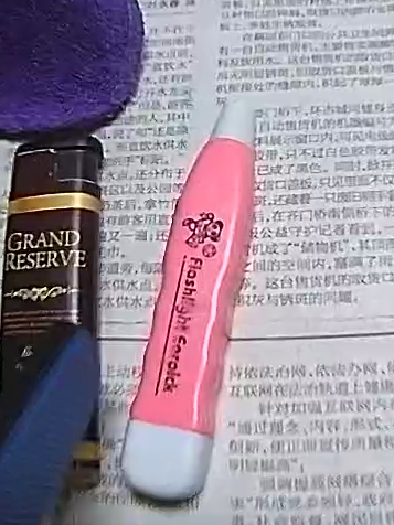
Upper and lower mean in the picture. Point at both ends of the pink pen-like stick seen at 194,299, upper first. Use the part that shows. 239,98 and 155,499
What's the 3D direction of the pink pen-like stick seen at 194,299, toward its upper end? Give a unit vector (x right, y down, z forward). x=0.21, y=-0.93, z=0.30
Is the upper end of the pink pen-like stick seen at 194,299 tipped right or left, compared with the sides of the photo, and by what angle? 12° right
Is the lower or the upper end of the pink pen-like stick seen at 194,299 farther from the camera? Upper
